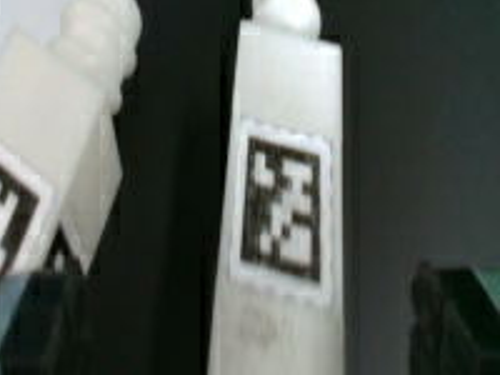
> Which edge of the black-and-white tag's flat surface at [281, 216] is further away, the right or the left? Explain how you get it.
Normal (right, down, forward): [0.12, -0.43, -0.90]
Result: Right
